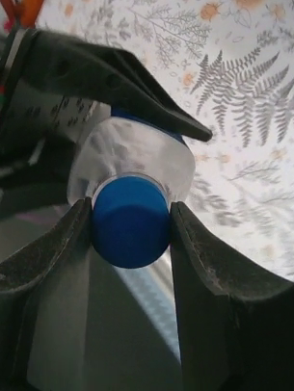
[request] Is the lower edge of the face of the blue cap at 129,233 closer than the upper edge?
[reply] No
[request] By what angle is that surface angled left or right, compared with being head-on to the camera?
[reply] Right by 5 degrees
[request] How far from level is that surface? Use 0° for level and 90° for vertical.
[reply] 50 degrees
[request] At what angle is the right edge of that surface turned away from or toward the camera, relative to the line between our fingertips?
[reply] Away from the camera by 6 degrees
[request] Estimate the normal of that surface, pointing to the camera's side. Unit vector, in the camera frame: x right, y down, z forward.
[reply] [0.12, 0.33, -0.94]
